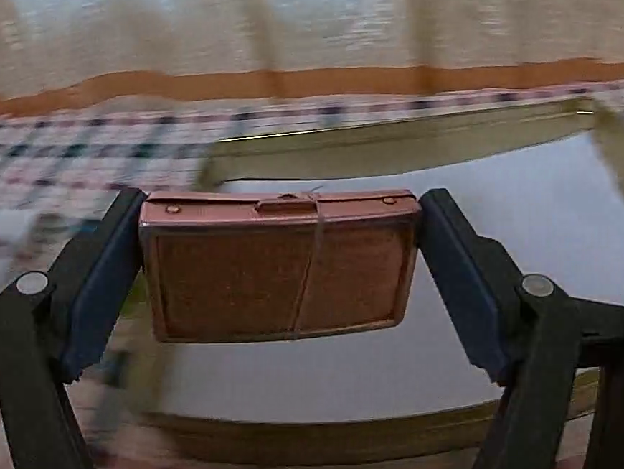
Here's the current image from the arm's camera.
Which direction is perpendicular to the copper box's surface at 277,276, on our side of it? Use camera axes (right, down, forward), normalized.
[0.19, 0.37, -0.91]
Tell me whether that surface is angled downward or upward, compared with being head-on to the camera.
Down.
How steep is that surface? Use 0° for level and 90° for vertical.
70°.
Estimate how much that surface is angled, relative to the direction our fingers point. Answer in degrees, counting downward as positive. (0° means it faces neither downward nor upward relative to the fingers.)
-13
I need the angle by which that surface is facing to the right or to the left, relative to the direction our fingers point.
Right by 7°.
